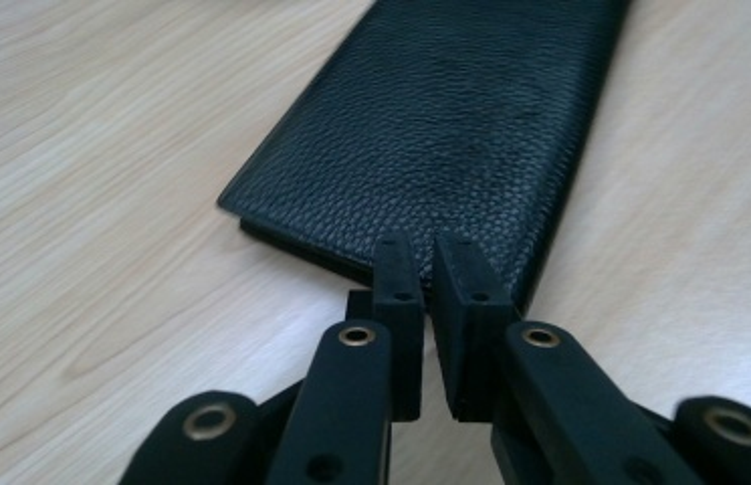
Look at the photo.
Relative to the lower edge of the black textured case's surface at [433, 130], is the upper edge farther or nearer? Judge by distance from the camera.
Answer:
Farther
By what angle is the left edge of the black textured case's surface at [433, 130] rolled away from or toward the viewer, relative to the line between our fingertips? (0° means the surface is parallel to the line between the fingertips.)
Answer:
Away from the viewer by 7°
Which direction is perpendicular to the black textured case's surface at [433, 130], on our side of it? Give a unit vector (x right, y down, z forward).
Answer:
[-0.13, -0.49, -0.86]
